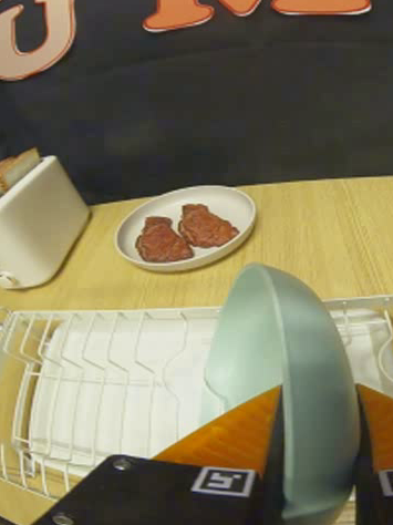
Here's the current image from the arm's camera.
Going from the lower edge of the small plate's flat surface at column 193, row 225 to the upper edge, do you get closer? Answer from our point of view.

No

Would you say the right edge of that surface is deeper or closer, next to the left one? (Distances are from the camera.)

Closer

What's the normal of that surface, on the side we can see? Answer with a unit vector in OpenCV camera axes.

(-0.28, -0.67, -0.69)

